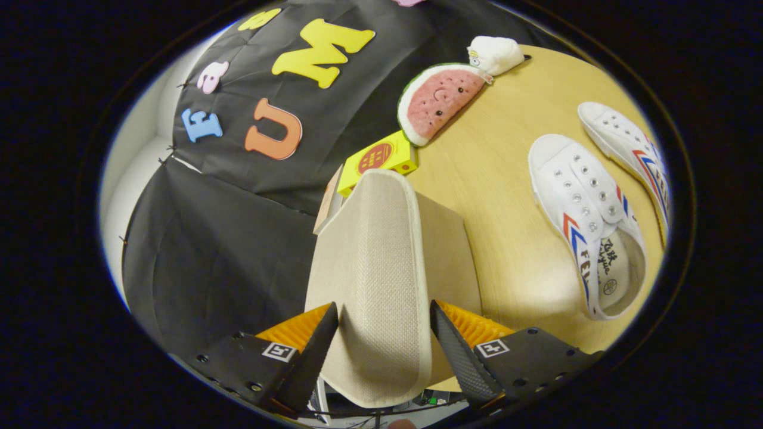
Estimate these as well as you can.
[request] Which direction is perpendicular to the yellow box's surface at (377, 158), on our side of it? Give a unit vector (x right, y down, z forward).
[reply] x=-0.62, y=-0.39, z=-0.68
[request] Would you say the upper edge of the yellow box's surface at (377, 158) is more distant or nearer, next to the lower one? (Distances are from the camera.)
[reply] More distant.
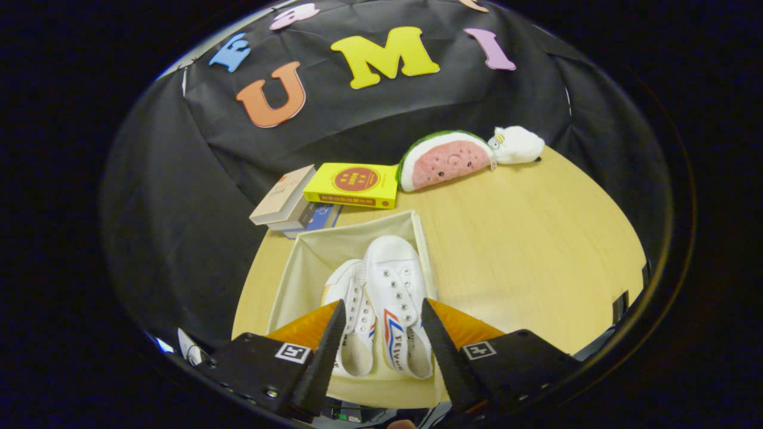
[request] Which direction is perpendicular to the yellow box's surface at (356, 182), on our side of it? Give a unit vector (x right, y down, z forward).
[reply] x=-0.02, y=-0.64, z=-0.77
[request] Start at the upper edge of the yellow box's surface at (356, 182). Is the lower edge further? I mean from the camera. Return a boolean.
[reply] False
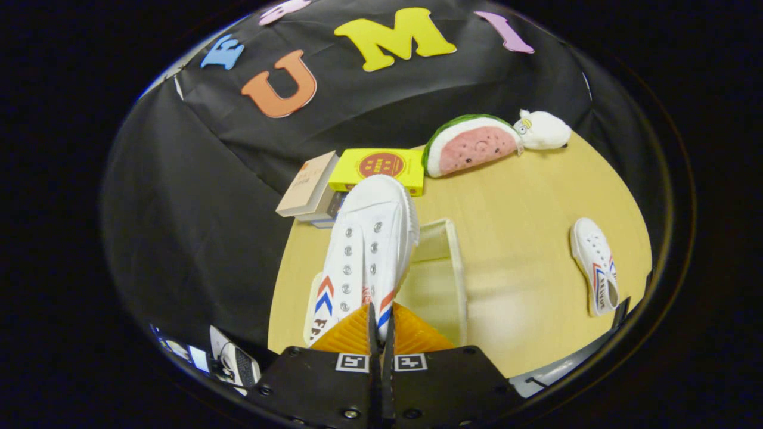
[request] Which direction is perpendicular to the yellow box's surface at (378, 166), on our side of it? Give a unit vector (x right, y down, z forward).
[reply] x=-0.14, y=-0.50, z=-0.86
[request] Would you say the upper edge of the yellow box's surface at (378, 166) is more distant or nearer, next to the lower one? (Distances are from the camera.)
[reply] More distant.
